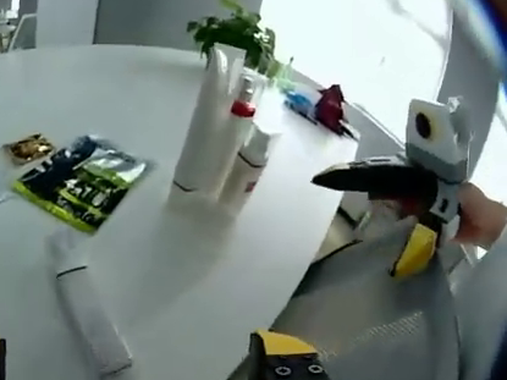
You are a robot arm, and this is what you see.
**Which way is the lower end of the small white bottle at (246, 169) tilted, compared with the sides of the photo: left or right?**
Left

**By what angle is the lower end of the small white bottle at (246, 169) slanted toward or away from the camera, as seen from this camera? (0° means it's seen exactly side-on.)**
Away by 24 deg

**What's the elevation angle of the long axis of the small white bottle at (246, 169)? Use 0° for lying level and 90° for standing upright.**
87 deg

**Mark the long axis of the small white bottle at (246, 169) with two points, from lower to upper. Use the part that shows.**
(226, 208) and (265, 130)

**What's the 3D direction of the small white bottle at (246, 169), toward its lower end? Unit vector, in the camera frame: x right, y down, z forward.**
[-0.46, 0.77, 0.45]

